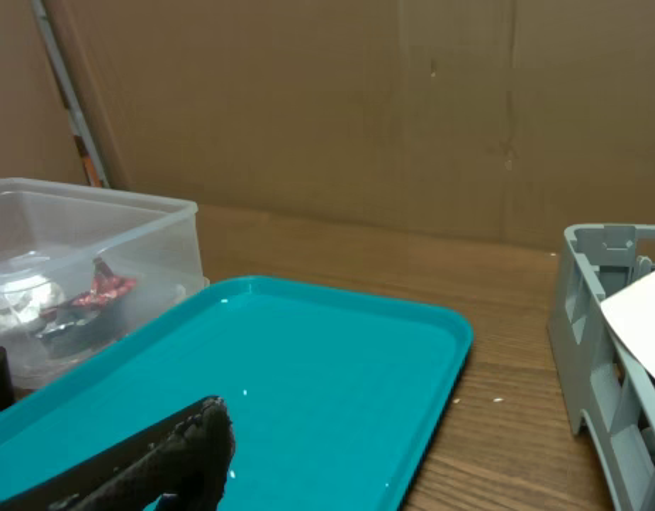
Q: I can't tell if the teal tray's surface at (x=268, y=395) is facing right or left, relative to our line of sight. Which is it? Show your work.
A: Normal (right, down, forward): [-0.11, -0.90, -0.41]
Result: left
